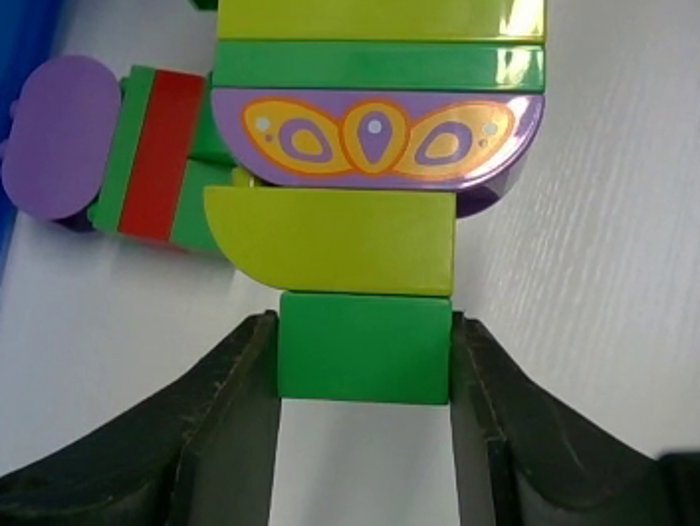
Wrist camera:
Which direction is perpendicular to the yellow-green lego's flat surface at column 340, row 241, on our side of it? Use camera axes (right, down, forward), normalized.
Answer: (-0.15, -0.10, -0.98)
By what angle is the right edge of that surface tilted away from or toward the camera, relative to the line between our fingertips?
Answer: 5° toward the camera
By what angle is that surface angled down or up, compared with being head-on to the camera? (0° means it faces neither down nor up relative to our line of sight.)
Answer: 7° up
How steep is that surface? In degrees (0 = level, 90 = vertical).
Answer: 6°
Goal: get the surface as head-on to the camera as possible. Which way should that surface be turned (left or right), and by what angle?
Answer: turn it 10° right
